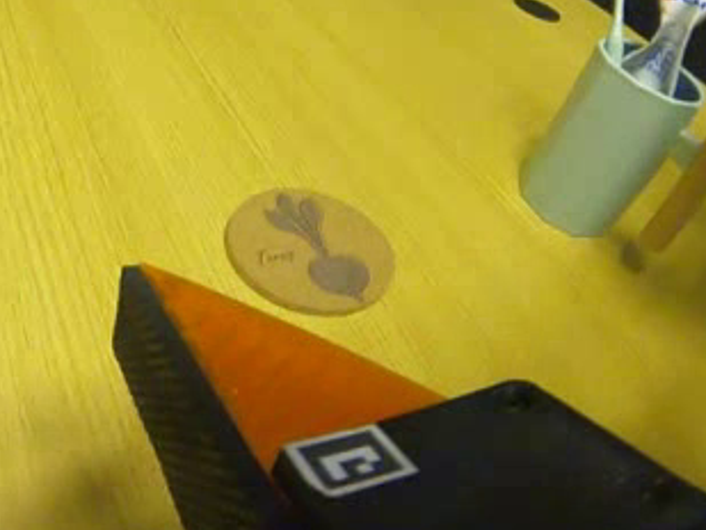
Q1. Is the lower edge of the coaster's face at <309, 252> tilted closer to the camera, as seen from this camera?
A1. Yes

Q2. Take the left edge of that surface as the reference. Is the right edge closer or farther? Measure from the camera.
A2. Farther

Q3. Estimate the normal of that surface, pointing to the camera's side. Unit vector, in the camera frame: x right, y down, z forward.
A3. x=0.45, y=-0.62, z=-0.65

